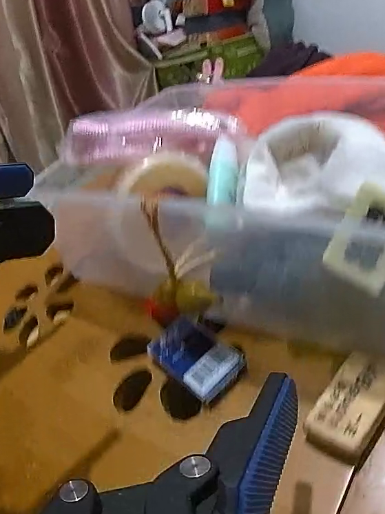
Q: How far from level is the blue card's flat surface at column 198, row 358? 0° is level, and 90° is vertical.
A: 1°
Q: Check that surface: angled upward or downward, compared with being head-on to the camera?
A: Up
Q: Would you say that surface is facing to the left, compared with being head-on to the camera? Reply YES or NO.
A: YES
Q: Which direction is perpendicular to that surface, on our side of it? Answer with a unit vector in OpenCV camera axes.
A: [-0.31, -0.78, -0.54]
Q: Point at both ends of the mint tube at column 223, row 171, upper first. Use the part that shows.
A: column 225, row 136 and column 222, row 205
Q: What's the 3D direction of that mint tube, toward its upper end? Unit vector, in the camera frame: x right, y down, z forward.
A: [0.04, -0.76, 0.65]
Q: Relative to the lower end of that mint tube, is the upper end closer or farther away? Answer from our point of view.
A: Farther away
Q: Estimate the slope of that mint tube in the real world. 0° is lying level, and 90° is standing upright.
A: 12°
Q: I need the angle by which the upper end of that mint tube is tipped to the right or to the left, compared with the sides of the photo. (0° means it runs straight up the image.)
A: 3° right
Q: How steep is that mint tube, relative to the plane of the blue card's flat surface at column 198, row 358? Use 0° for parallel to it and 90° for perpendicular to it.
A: 13°
